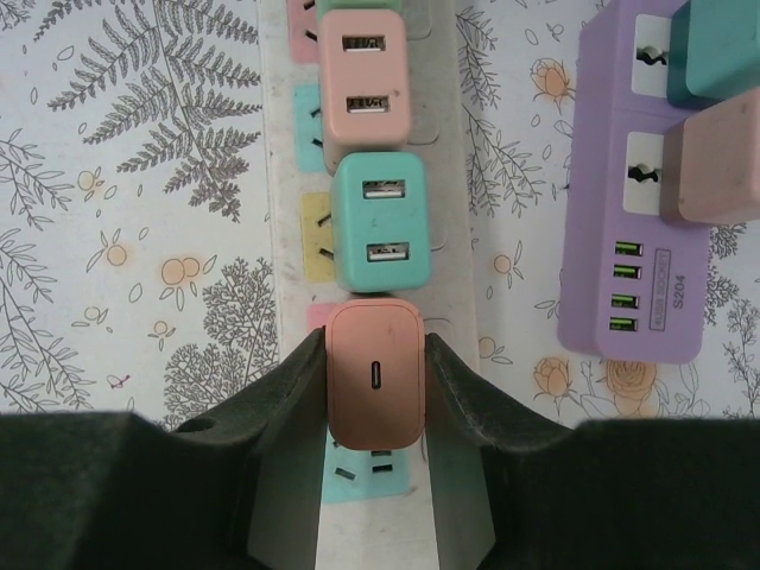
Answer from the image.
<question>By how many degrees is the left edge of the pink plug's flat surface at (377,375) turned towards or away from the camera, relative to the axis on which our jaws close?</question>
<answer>towards by 6°</answer>
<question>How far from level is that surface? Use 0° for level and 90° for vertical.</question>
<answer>3°</answer>
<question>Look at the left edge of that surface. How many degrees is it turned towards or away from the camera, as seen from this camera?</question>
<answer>towards by 6°</answer>
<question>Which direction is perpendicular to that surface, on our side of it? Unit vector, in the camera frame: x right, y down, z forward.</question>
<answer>x=0.10, y=0.05, z=-0.99</answer>
